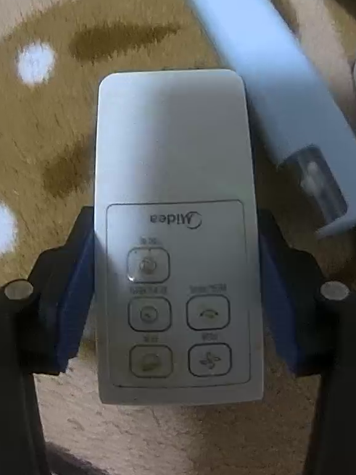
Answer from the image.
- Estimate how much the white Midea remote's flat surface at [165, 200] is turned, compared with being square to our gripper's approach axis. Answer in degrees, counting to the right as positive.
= -6
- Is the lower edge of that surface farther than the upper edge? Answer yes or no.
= No.
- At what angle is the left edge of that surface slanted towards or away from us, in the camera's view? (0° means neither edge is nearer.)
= 6° away.
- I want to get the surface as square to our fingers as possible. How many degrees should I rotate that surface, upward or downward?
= Turn it 37° down.
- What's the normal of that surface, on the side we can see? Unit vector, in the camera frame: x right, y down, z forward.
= (-0.07, -0.07, -0.99)
